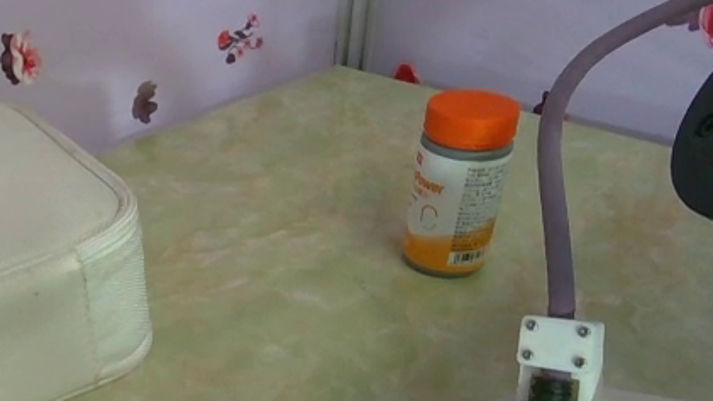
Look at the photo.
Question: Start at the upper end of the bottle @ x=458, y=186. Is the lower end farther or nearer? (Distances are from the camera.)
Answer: farther

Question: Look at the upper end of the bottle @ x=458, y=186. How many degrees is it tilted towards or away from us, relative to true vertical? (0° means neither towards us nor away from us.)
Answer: 2° away from us

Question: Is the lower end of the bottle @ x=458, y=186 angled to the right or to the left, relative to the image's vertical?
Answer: to the left

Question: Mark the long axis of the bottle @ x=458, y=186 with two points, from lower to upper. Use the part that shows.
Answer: x=437, y=276 and x=480, y=91

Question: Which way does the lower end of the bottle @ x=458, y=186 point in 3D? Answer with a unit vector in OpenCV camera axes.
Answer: x=-0.11, y=0.90, z=0.43

